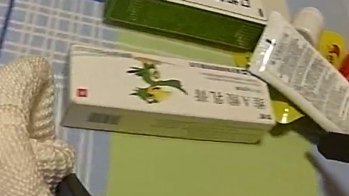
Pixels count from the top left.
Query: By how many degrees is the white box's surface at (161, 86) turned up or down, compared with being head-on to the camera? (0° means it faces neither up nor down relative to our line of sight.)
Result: Up by 33°
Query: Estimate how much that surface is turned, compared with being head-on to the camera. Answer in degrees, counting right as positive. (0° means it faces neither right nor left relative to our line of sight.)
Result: 24
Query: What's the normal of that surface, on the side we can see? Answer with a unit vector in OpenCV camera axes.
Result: [0.38, -0.49, -0.79]
